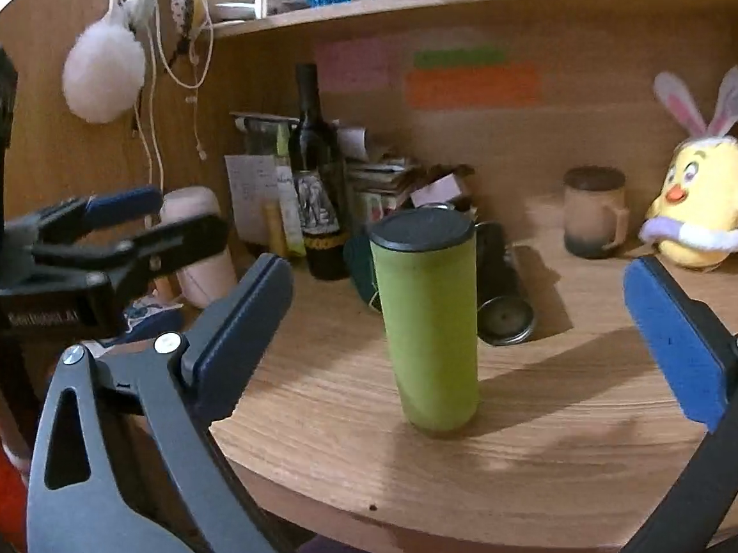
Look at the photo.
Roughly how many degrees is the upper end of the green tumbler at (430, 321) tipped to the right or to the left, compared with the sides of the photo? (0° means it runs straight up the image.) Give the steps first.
Ends: upper (418, 207); lower (443, 432)
Result: 6 degrees left
